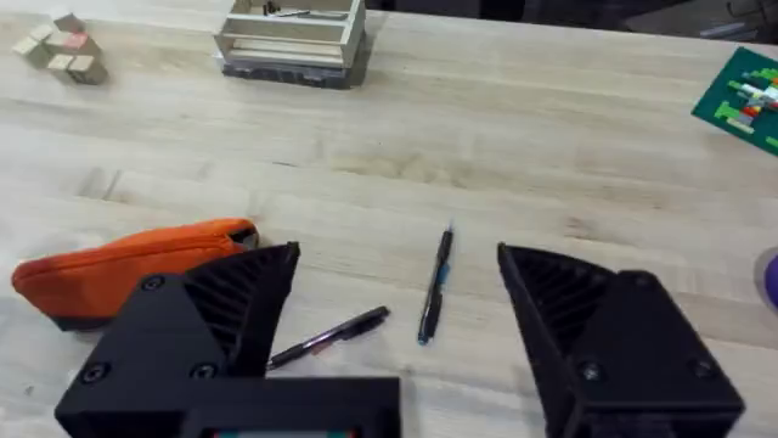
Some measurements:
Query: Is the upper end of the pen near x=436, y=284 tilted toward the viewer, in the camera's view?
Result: No
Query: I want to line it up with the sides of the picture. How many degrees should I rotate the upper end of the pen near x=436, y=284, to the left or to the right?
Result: Turn it left by 12°
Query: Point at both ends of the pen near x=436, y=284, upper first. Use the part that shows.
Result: x=449, y=225 and x=424, y=345
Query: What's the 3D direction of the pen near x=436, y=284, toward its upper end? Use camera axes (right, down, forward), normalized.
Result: x=0.24, y=-0.86, z=0.44
